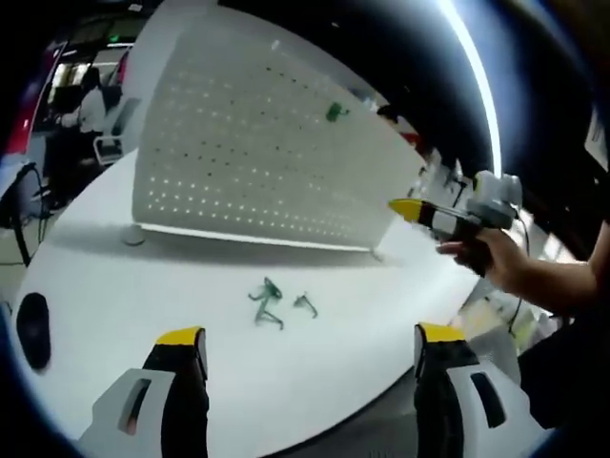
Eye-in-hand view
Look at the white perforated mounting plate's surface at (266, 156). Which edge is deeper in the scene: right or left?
right
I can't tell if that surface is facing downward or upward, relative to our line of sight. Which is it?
down
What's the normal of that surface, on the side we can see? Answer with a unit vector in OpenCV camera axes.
(0.44, 0.53, -0.72)
